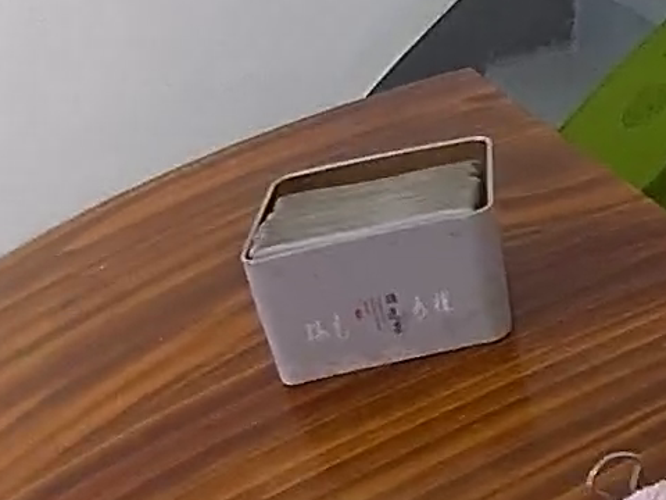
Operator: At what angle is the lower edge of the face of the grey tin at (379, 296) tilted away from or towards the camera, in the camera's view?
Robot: away by 29°
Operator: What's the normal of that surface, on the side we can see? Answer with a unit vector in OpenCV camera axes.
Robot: [-0.14, 0.44, -0.89]
